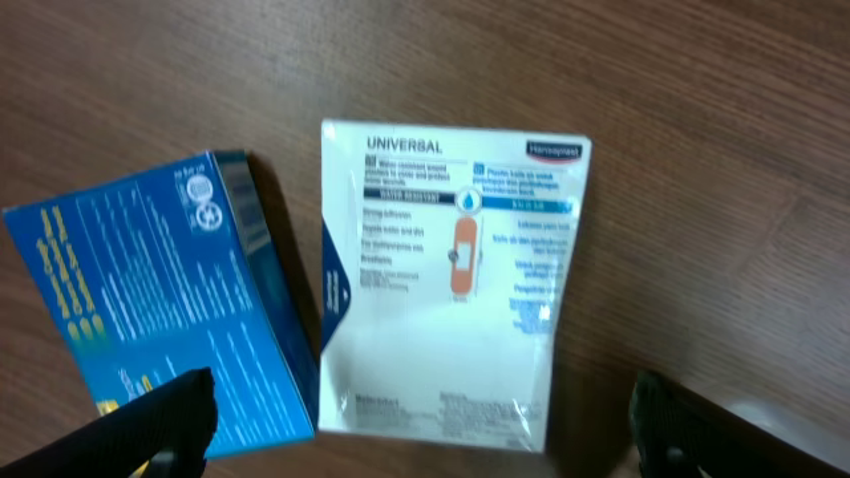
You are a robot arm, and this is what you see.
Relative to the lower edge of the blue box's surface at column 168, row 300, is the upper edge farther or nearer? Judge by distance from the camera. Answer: nearer
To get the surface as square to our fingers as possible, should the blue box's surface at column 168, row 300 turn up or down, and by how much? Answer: turn it down by 15 deg
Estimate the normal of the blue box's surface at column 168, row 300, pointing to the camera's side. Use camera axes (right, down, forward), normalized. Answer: x=-0.03, y=0.19, z=-0.98
